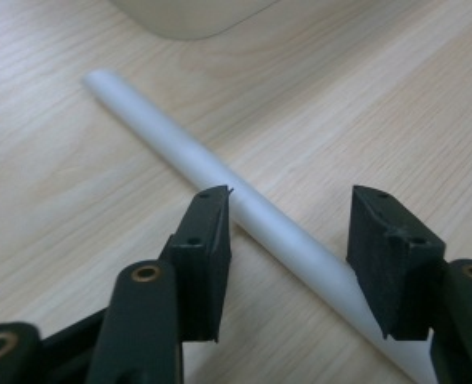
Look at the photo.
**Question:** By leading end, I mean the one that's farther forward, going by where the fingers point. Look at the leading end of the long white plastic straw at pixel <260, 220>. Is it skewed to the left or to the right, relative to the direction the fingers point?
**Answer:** to the left

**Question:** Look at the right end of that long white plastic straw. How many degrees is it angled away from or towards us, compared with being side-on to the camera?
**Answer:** towards us by 20°

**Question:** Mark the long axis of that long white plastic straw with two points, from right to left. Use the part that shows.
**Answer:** <435, 379> and <94, 68>

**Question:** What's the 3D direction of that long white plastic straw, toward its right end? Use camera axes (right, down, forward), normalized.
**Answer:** [0.69, 0.63, -0.34]

